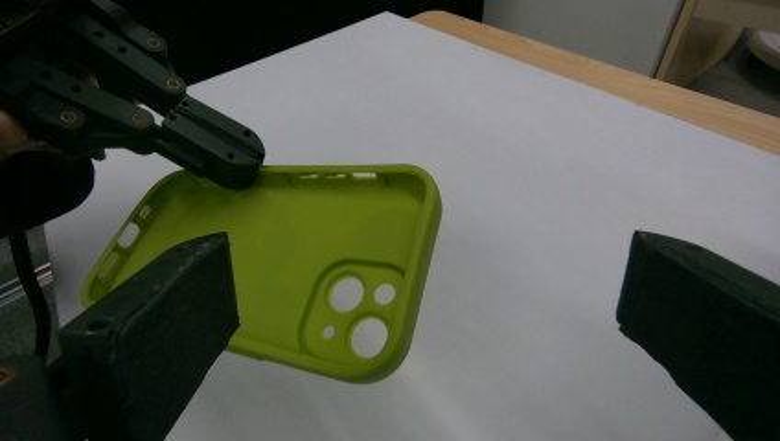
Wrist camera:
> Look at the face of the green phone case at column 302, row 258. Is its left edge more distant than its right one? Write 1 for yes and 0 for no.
1
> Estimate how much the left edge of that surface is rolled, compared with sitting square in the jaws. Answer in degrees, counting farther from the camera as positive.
21
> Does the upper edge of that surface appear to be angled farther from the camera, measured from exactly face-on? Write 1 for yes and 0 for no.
1
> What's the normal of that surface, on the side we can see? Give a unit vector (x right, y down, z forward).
x=-0.35, y=-0.50, z=-0.79
